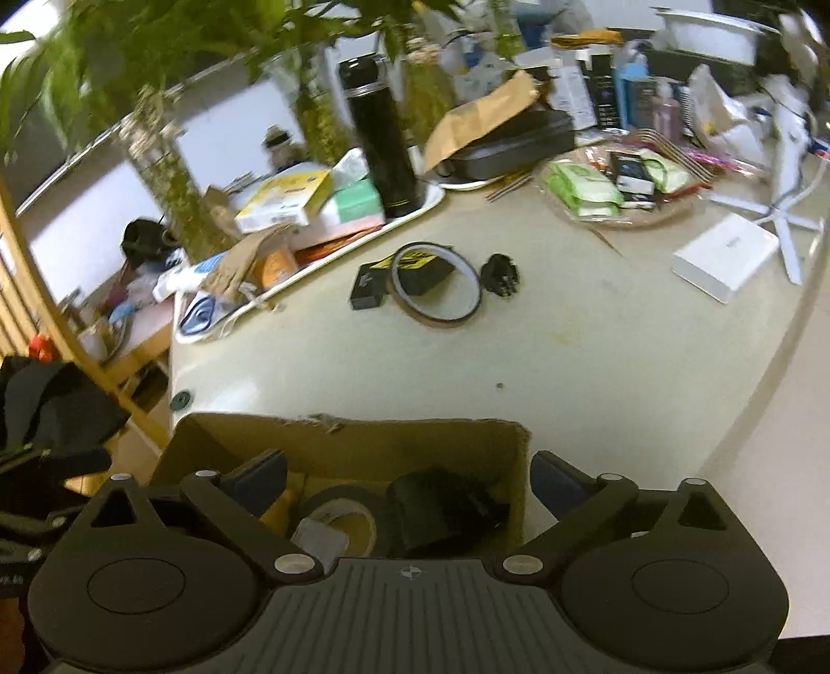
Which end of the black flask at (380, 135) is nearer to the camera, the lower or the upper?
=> upper
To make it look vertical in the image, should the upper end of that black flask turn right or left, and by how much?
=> turn it 16° right
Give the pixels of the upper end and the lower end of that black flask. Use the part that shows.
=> (357, 57) and (403, 215)
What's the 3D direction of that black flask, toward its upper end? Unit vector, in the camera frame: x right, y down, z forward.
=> x=-0.22, y=-0.72, z=-0.65
